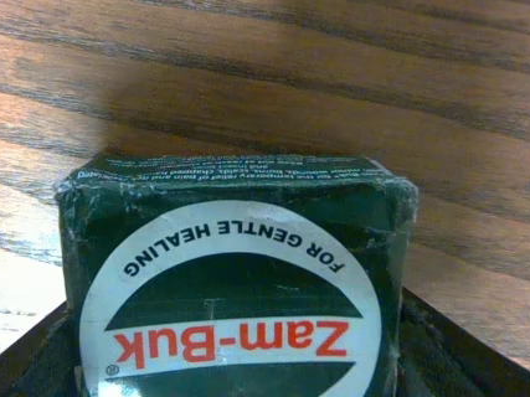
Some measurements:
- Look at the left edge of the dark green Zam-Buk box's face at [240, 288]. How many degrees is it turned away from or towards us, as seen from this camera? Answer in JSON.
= {"direction": "towards", "degrees": 5}
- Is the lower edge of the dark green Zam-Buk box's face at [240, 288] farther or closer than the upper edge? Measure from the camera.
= Farther.
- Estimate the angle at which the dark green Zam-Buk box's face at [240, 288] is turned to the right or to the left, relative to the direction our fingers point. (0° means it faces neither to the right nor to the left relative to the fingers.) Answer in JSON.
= {"direction": "right", "degrees": 3}
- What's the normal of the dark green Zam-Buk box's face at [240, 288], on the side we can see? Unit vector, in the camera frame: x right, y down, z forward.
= x=0.14, y=0.22, z=-0.96
